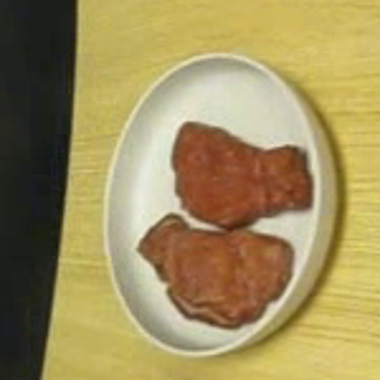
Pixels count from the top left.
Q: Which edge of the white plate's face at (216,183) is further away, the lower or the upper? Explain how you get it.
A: Normal (right, down, forward): [-0.69, -0.17, -0.70]
Result: the upper edge
